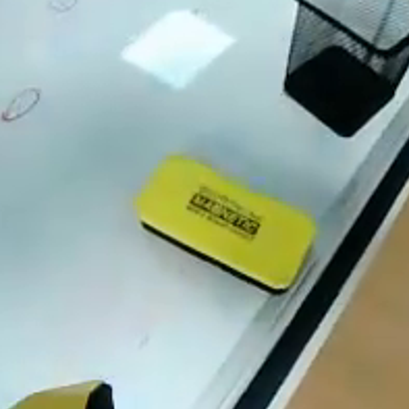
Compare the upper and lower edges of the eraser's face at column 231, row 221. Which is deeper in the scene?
The upper edge.
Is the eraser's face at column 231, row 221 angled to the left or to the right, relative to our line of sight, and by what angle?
To the left by 3 deg.
